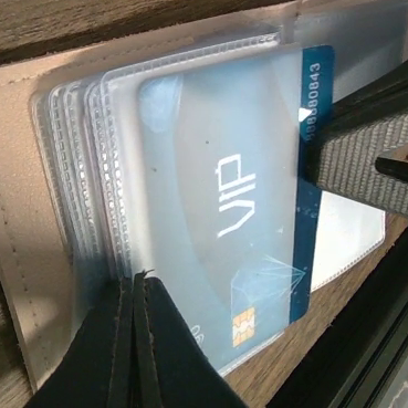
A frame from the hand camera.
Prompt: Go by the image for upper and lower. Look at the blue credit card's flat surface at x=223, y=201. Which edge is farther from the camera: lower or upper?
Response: The lower edge.

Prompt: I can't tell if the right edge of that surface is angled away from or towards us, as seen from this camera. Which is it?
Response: Away from us.

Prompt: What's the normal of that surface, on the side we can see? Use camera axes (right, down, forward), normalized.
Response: x=0.64, y=0.35, z=-0.69

